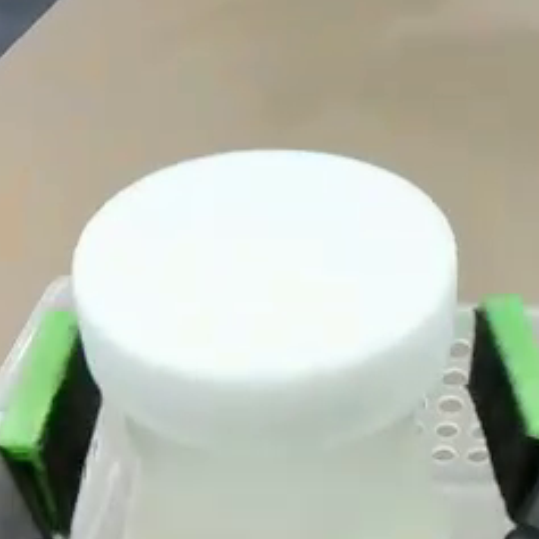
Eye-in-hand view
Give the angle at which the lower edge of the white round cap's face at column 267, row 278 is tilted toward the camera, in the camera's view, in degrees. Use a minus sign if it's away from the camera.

48

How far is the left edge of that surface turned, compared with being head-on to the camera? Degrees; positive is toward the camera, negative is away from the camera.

-4

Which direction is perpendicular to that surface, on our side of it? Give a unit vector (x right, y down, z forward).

[-0.05, -0.75, -0.66]

